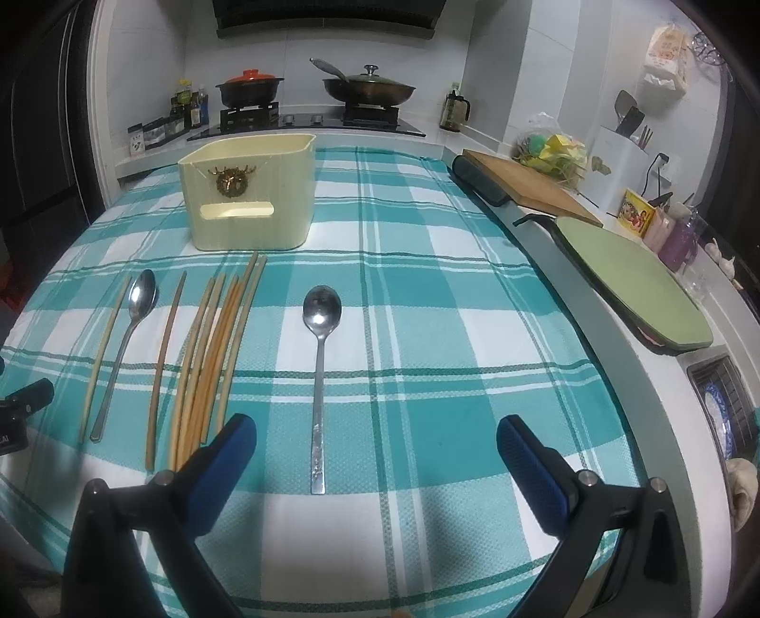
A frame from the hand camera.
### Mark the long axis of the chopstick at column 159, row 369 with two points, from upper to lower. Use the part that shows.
column 185, row 271 and column 149, row 470

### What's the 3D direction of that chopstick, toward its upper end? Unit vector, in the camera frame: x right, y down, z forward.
[-0.29, -0.68, 0.68]

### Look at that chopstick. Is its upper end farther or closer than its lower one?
Farther

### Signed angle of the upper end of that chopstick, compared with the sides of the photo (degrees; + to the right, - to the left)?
10

